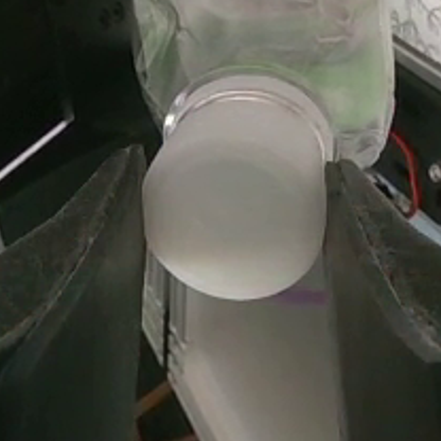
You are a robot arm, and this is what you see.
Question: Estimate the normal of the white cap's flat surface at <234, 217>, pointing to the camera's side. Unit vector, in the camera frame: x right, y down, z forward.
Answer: x=-0.07, y=0.51, z=-0.86

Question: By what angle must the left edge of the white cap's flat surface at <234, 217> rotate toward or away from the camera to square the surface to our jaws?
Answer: Turn it 2° toward the camera

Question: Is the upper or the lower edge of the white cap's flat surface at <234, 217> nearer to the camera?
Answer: Upper

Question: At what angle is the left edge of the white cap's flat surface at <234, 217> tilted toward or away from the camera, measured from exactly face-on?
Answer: 4° away

